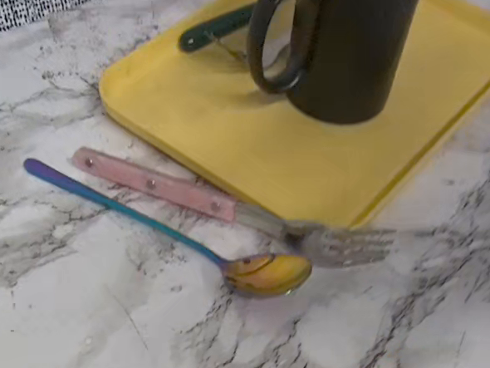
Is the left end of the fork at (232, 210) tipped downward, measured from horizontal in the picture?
no
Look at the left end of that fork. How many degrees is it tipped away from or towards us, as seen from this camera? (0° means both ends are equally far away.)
away by 10°
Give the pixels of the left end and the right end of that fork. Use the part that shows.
(73, 153) and (385, 265)
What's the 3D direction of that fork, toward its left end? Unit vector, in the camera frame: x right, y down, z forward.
x=-0.94, y=-0.30, z=0.15
